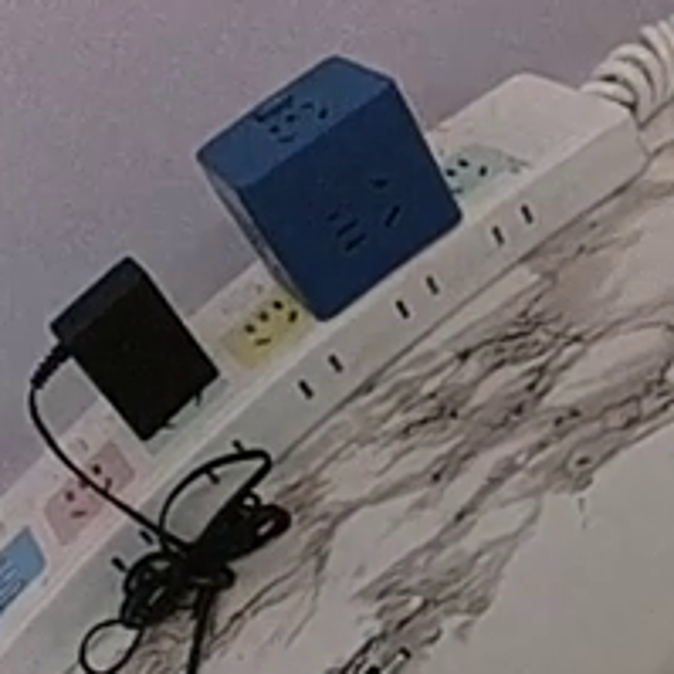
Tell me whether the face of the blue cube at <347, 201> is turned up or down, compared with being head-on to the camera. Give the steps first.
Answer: Normal (right, down, forward): [0.37, 0.34, -0.87]
Result: down
